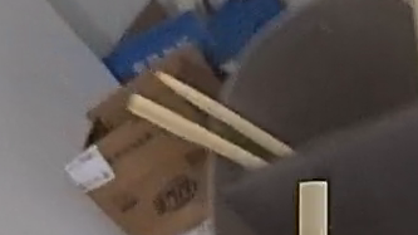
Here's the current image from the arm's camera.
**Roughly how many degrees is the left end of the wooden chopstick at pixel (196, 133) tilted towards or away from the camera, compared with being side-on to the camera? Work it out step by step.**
Ends: left (129, 100); right (263, 166)
Axis, right to left (right, down, forward): [-0.89, -0.44, 0.10]
Result: away by 6°

